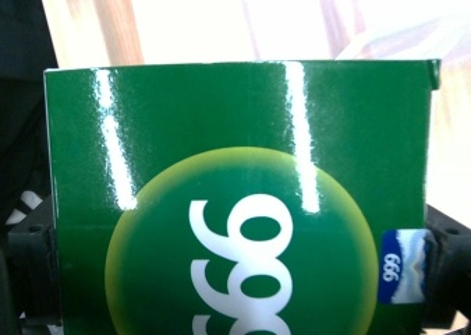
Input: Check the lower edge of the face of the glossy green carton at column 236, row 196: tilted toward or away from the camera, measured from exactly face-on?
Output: away from the camera
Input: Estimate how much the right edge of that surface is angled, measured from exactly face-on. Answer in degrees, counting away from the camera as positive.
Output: 7
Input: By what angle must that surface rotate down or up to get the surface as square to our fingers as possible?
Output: turn it down by 11°
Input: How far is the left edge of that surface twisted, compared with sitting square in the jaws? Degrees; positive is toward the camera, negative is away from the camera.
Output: -1
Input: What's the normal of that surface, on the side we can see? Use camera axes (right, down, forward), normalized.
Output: (0.12, 0.12, -0.99)
